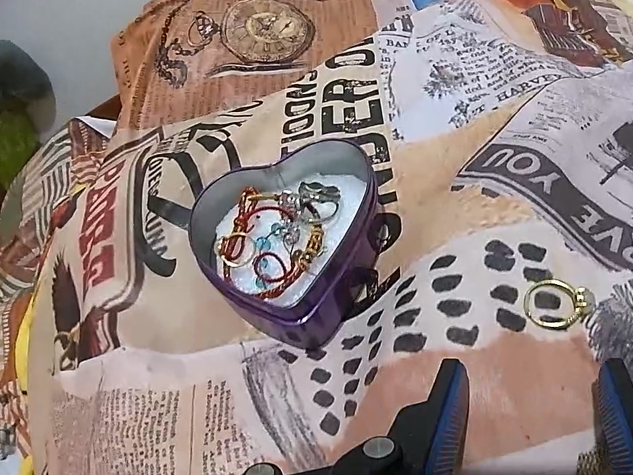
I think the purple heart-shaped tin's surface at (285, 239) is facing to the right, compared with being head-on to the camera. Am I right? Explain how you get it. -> Normal (right, down, forward): x=-0.27, y=-0.63, z=-0.73
Result: No
